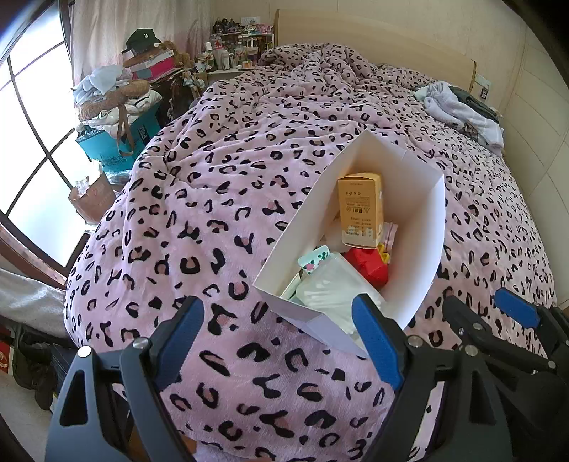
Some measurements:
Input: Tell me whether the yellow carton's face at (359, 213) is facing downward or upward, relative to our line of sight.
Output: down
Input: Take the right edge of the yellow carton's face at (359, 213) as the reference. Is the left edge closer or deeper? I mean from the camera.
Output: deeper
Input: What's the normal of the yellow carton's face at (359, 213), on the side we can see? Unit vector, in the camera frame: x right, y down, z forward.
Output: x=-0.59, y=0.36, z=-0.72
